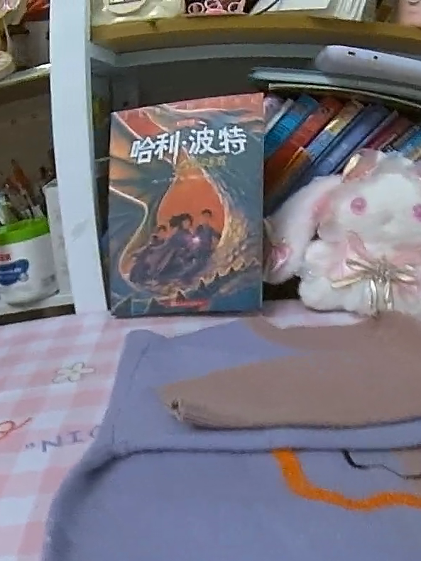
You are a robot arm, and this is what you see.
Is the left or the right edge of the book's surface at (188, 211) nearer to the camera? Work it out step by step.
Normal (right, down, forward): x=-0.29, y=0.04, z=-0.96
Result: right

